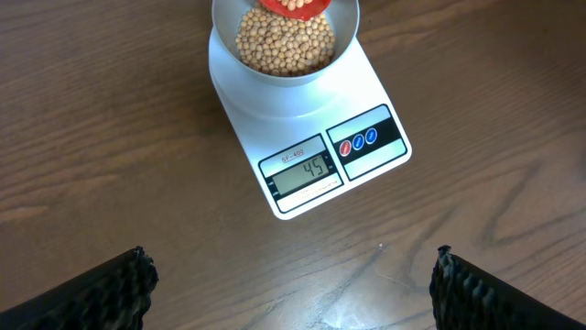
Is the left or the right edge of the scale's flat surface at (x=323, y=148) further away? the right edge
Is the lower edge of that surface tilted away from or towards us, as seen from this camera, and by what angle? 7° towards us
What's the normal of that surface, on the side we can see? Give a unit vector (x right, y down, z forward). [0.08, -0.07, -0.99]
